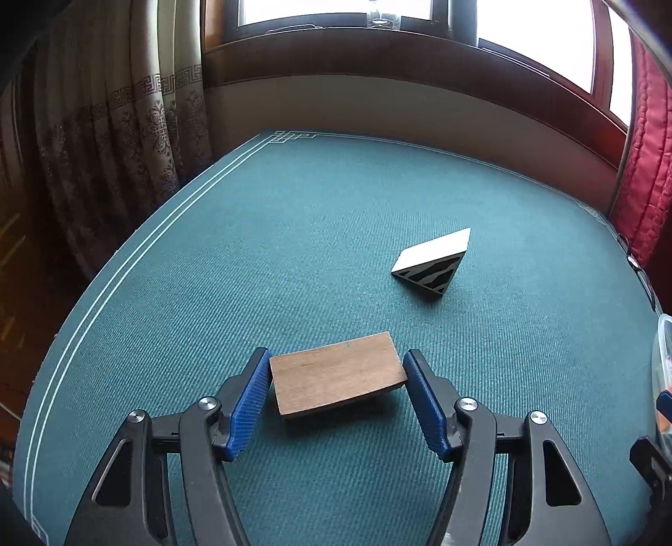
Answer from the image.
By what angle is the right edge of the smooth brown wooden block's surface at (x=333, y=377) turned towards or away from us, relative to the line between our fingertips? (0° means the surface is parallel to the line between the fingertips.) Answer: 4° away from us.
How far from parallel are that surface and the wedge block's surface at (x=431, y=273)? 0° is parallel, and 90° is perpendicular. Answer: 87°.
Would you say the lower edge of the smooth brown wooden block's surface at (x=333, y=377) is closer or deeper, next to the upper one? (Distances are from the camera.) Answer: Closer.
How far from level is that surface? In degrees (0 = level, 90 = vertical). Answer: 3°.
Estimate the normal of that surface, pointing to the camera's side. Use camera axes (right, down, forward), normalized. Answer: x=0.08, y=-0.67, z=-0.74
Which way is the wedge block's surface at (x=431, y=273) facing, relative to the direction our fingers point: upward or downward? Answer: Downward.
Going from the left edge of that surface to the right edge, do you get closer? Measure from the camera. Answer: Yes.
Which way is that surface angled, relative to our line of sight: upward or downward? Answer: Downward.
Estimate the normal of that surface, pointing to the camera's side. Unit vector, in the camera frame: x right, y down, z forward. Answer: x=-0.51, y=0.57, z=-0.65
